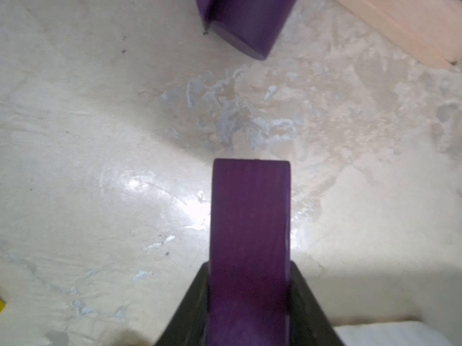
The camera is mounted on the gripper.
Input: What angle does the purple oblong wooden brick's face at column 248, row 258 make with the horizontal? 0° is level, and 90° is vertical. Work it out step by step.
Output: Normal (right, down, forward): x=-0.11, y=0.01, z=-0.99
Up: x=0.05, y=0.41, z=-0.91
Result: 25 degrees.
